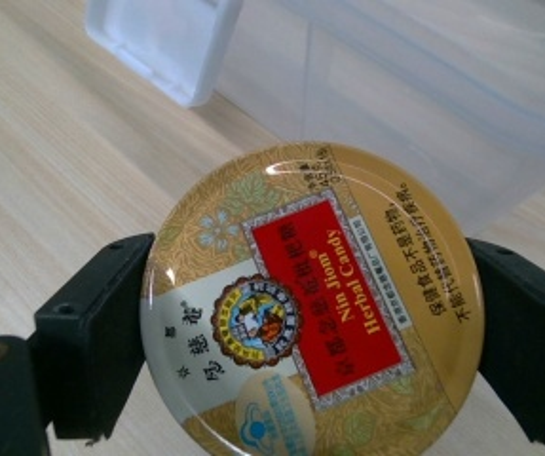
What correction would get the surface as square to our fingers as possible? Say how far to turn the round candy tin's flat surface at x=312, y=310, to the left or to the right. Turn it 2 deg right.
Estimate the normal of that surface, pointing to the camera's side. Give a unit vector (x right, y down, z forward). x=0.00, y=-0.23, z=-0.97
